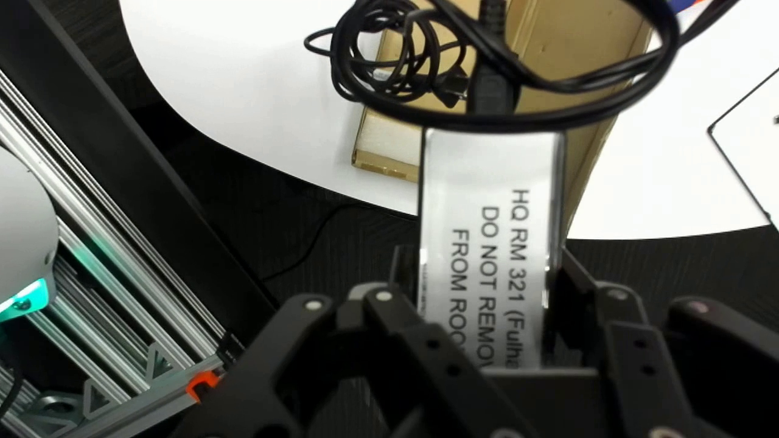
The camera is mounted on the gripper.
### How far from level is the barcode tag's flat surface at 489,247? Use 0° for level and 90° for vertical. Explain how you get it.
Normal (right, down, forward): (-0.10, 0.02, -1.00)
Up: (0.08, 0.38, -0.92)
Result: 23 degrees

